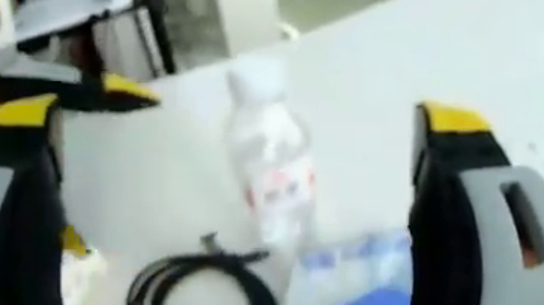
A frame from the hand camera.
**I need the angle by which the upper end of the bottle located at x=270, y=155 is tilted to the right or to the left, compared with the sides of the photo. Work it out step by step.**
Ends: upper x=249, y=59; lower x=291, y=249
Result: Left by 12°.

